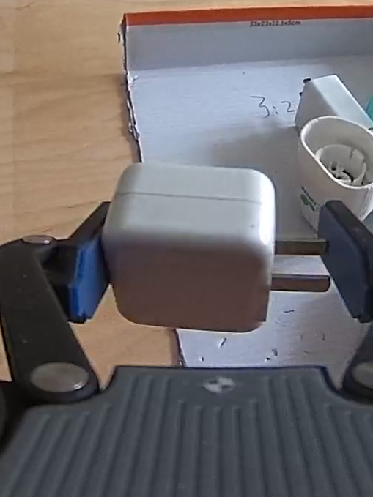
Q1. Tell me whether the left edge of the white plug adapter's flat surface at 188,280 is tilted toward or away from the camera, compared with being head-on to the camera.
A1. away from the camera

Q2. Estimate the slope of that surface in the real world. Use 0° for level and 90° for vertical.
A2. 78°

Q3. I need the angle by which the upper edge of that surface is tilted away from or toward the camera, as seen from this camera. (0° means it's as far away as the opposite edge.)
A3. toward the camera by 49°

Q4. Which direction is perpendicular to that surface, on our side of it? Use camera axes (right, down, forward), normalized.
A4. x=-0.12, y=0.71, z=-0.69

